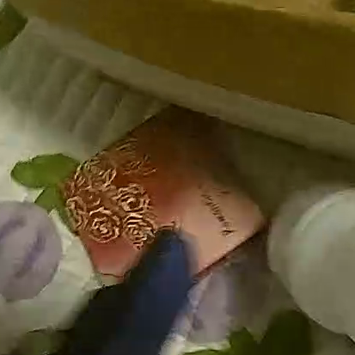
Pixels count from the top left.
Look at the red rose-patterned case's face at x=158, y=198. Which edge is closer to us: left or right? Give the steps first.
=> Normal (right, down, forward): x=-0.32, y=-0.42, z=-0.85
Result: right
